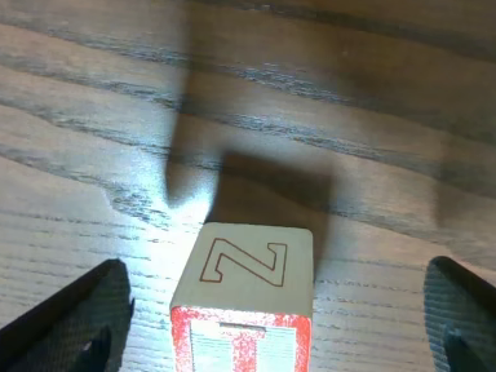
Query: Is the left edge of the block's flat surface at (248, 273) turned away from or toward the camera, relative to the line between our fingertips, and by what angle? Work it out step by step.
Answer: Normal (right, down, forward): [0.02, -0.85, -0.53]
Line between the fingertips: [1.00, 0.01, -0.06]
Result: 2 deg toward the camera.
